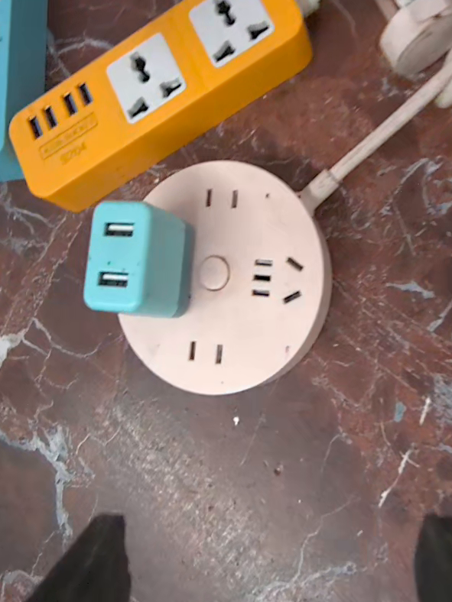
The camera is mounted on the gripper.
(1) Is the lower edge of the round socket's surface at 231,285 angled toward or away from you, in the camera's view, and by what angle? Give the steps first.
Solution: Normal (right, down, forward): [-0.30, -0.06, -0.95]
Result: Toward me by 5°.
